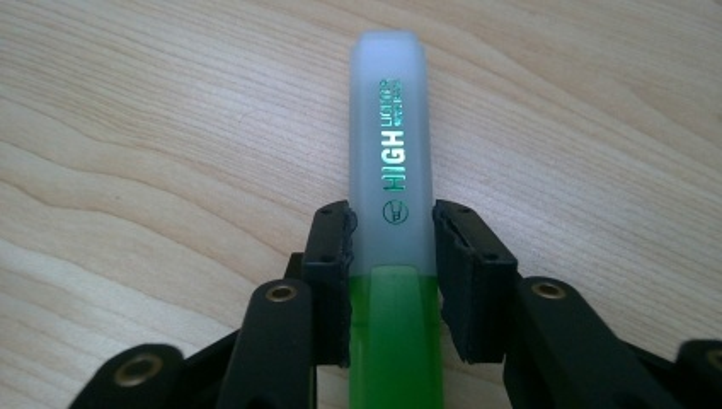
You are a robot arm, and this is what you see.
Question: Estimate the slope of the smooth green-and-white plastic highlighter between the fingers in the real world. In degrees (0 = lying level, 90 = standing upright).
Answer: 1°.

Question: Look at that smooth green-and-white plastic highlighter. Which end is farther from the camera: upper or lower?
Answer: Upper.

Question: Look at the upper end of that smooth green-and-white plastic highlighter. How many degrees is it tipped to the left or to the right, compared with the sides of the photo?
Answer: Left by 2°.

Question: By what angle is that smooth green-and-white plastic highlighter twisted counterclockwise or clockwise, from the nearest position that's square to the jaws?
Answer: CCW by 1°.

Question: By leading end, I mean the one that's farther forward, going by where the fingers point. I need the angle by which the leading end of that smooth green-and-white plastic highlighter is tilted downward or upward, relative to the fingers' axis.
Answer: Up by 54°.

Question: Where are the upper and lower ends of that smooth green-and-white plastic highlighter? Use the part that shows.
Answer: 385,31 and 400,408

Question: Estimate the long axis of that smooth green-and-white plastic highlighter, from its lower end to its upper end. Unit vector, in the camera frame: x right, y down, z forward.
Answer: [-0.01, -0.95, 0.31]

